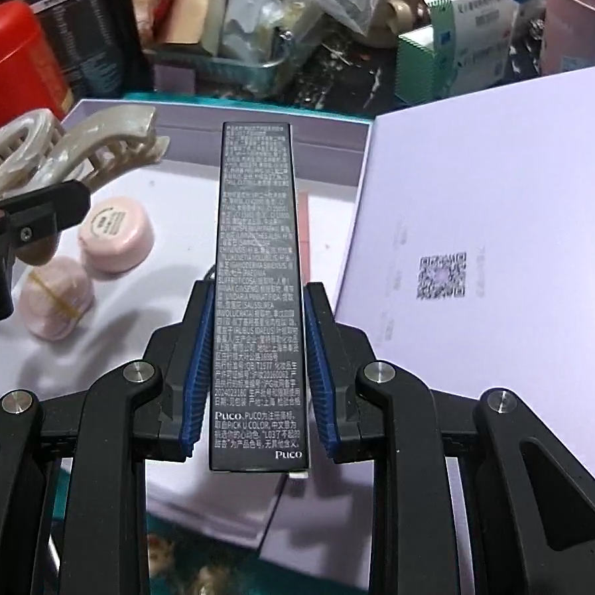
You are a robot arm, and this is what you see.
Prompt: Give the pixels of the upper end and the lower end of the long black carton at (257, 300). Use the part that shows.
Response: (261, 123) and (253, 474)

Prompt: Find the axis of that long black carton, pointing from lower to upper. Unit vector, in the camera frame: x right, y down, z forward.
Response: x=-0.03, y=-0.93, z=0.36

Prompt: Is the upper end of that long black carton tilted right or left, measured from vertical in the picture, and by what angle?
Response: Right by 1°

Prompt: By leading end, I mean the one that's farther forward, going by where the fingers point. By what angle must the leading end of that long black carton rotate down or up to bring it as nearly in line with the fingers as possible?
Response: Turn it down by 38°

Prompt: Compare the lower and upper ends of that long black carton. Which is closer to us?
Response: Lower

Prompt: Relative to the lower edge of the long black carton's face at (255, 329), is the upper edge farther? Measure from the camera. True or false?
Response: True

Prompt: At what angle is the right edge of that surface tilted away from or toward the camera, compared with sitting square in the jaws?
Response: 0°

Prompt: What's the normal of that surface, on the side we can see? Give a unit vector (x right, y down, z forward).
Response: x=0.09, y=-0.36, z=-0.93

